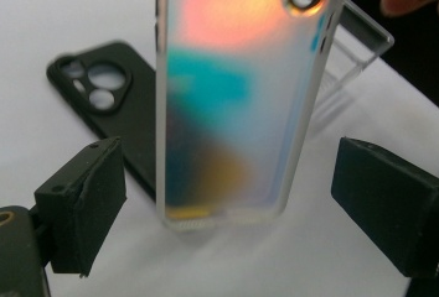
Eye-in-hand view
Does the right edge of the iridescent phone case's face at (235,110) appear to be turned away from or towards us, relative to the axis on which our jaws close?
Away
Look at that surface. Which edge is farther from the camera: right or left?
Right
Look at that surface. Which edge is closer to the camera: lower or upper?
Upper
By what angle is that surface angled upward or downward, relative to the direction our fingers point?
11 degrees down
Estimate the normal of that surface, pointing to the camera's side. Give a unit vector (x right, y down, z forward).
x=0.25, y=0.47, z=-0.85
